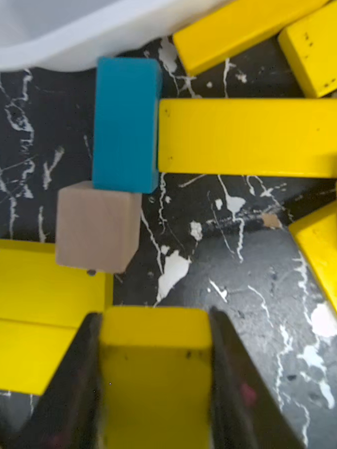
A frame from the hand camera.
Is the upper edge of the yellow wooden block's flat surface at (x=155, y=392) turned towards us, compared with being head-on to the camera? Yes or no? Yes
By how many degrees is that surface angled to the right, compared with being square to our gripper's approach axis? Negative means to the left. -4
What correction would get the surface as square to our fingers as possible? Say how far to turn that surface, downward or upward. Turn it 20 degrees downward
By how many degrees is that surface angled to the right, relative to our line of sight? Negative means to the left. -6
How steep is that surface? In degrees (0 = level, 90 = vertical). 8 degrees
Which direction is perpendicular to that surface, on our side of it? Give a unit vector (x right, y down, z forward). (-0.04, 0.34, -0.94)
